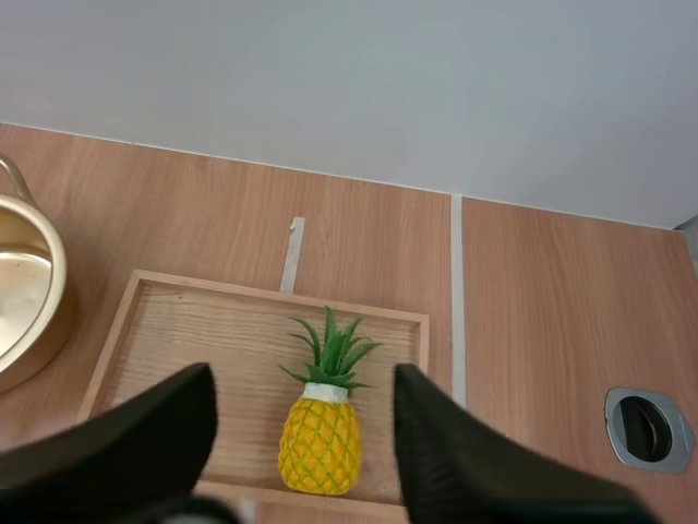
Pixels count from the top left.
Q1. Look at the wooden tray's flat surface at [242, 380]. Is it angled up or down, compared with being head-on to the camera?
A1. Up

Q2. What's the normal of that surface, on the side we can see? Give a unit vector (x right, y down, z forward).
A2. (0.11, -0.43, -0.90)

